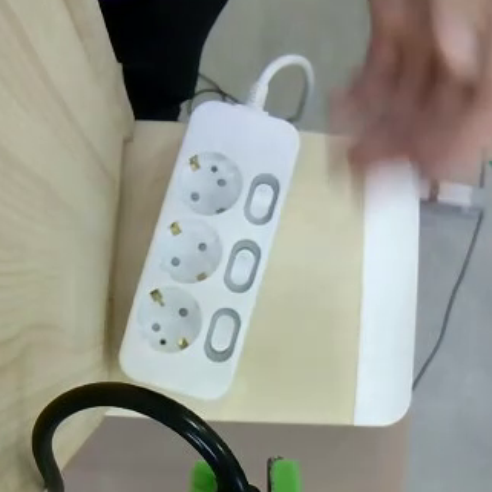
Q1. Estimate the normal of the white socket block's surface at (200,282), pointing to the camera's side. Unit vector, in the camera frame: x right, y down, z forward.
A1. (0.08, -0.15, -0.99)

